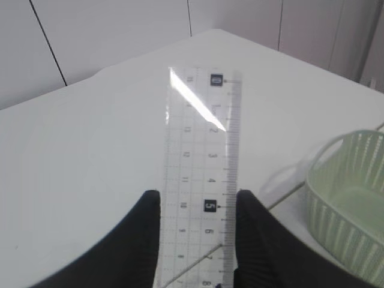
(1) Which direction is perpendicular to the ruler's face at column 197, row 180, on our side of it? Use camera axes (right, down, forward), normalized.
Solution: [-0.02, 0.10, -0.99]
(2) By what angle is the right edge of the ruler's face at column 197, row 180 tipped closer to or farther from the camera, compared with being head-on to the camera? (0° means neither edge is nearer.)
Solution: 0 degrees
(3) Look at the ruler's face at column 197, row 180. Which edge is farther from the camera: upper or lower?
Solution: Lower
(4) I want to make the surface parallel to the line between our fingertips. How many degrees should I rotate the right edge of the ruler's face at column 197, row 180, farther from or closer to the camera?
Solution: Turn it 1 degree farther from the camera
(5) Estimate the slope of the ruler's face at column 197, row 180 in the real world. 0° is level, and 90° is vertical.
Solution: 54 degrees
